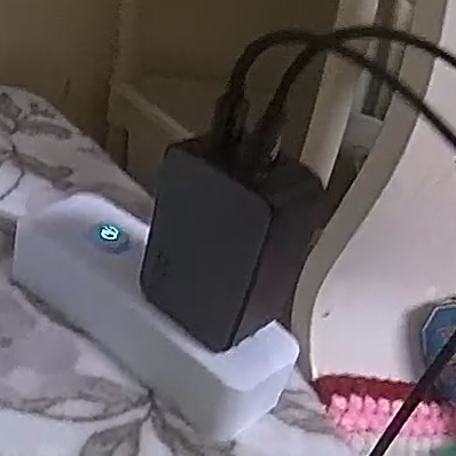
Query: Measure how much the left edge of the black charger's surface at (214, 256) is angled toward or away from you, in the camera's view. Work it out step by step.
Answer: Normal (right, down, forward): x=-0.52, y=0.32, z=-0.79
Result: away by 35°
